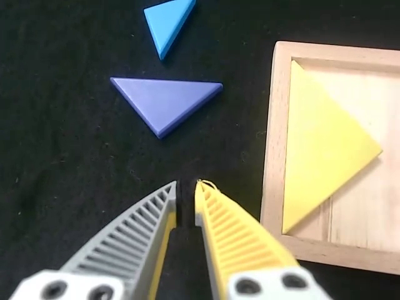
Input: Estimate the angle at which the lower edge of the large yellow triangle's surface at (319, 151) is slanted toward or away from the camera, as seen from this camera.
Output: Toward the camera by 16°
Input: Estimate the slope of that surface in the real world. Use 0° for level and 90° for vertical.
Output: 2°
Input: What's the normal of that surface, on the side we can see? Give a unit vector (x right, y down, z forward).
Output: (-0.09, -0.26, -0.96)
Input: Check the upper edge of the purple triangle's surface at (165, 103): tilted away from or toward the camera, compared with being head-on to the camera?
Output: Away from the camera
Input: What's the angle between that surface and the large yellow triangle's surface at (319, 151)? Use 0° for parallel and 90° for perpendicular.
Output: 3°
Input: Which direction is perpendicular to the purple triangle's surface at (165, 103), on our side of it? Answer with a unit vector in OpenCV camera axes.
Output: (-0.04, -0.25, -0.97)
